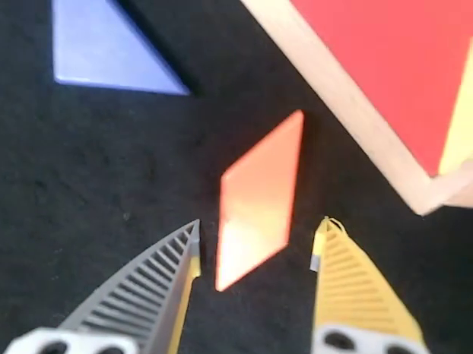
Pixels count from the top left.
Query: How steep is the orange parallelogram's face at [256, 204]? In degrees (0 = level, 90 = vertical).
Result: 3 degrees.
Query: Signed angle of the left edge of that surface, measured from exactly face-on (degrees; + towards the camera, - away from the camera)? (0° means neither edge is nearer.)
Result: -5
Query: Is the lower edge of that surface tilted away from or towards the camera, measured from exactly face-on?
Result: Away.
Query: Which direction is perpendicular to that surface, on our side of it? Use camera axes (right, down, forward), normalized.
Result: x=-0.13, y=0.23, z=-0.96
